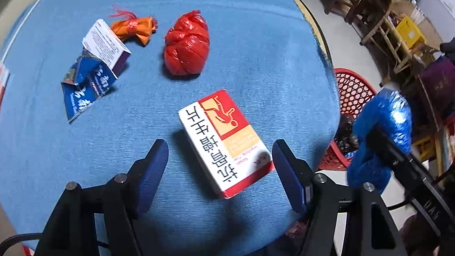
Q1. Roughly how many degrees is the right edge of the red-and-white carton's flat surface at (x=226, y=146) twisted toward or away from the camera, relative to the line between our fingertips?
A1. Away by 2 degrees.

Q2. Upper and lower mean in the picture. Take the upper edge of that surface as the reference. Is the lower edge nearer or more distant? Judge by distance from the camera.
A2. Nearer.

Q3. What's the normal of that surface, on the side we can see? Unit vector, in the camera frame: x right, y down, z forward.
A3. (0.10, -0.31, -0.95)

